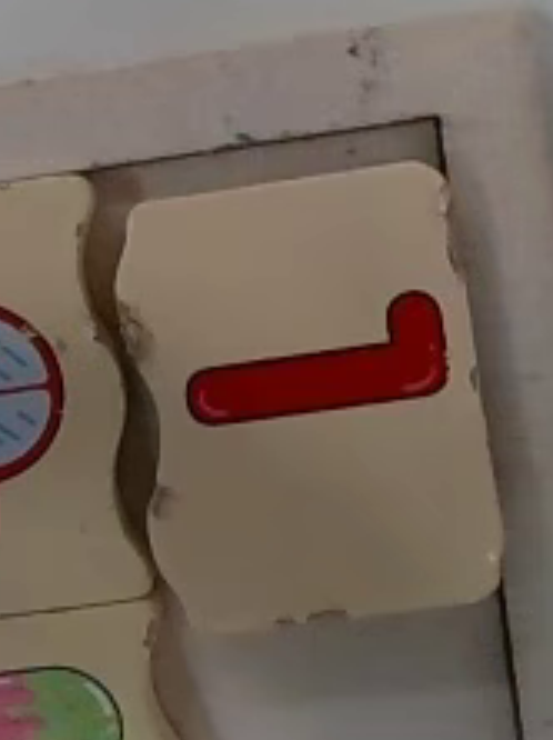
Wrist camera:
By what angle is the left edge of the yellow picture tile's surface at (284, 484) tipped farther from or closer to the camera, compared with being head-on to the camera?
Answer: 1 degree closer to the camera
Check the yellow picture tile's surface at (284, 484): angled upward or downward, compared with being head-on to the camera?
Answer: Downward
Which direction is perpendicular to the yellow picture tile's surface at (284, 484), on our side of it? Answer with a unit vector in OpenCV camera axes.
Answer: x=0.01, y=0.13, z=-0.99
